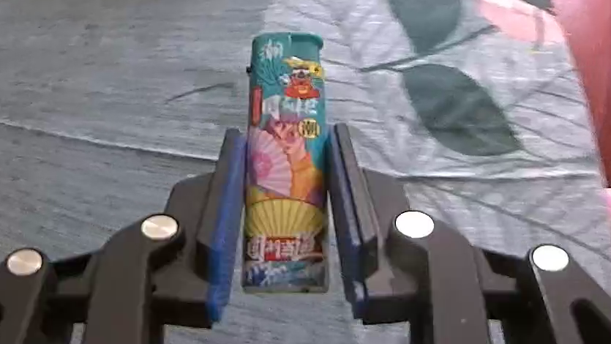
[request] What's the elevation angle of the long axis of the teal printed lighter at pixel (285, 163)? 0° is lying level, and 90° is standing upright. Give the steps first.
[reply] Ends: upper (289, 32); lower (282, 293)
Axis, lower to upper (right, down, forward): (0.00, -0.94, 0.34)
Up: (-0.13, -0.45, -0.88)
Result: 7°
